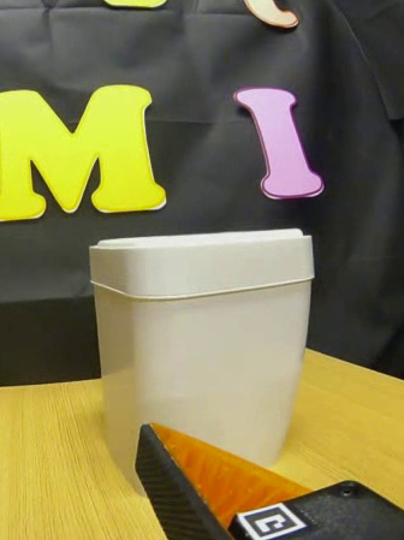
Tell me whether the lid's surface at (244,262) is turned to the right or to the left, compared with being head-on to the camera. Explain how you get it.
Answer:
Normal (right, down, forward): (0.45, 0.08, -0.89)
Result: right
